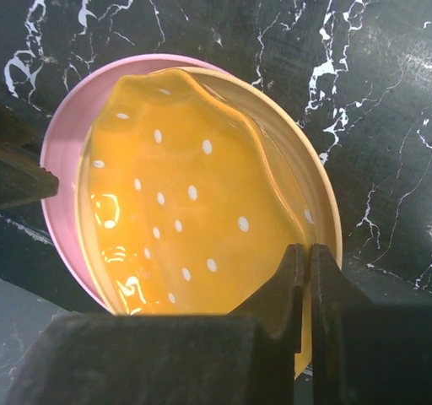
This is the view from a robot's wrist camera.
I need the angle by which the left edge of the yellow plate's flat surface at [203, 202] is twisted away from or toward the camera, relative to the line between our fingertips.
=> Away from the camera by 34 degrees.
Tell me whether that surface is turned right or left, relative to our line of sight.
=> Left.
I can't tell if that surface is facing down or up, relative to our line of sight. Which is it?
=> Down.
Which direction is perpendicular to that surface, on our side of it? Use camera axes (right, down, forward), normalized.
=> (-0.74, 0.22, -0.63)
